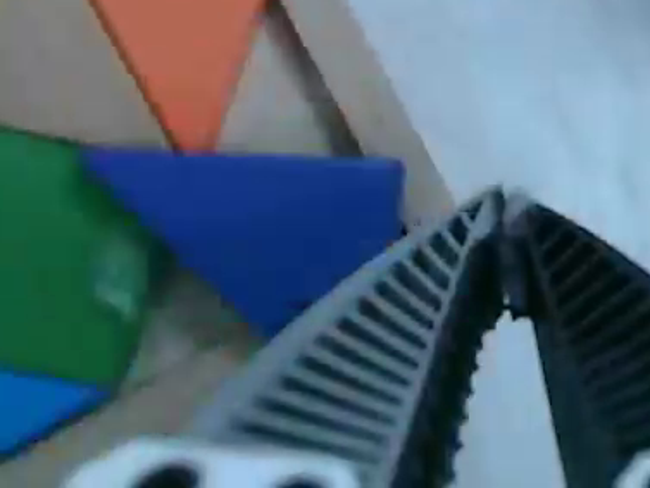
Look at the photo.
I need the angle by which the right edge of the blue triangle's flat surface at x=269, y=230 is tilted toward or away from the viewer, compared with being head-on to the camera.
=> 8 degrees toward
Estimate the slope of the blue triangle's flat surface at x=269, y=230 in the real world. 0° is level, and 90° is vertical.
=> 4 degrees
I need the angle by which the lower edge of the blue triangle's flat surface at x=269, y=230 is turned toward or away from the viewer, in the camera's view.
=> 11 degrees away
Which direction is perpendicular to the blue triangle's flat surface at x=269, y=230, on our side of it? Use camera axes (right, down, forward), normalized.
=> [-0.07, 0.21, -0.98]
